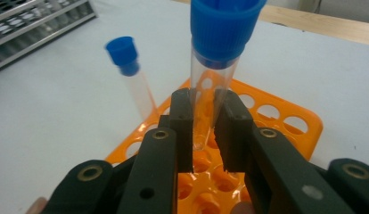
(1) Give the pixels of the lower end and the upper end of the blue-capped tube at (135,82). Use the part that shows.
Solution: (154,122) and (115,39)
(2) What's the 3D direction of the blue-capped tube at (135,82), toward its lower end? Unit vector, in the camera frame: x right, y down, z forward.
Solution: (0.15, 0.63, 0.77)
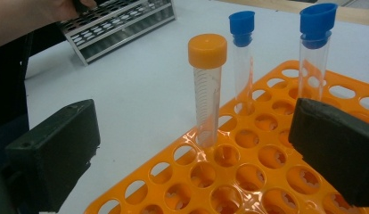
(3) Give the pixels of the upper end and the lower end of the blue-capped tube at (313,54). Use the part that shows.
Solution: (319,3) and (308,99)
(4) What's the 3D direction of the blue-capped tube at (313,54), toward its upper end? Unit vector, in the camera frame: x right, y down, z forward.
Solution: (-0.32, -0.70, -0.64)
